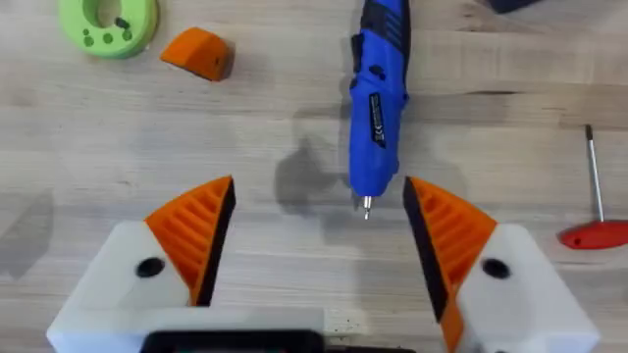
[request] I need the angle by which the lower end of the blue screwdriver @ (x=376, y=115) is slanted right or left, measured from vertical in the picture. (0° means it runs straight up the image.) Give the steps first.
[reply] Ends: lower (x=367, y=219); upper (x=385, y=0)
Result: left by 5°
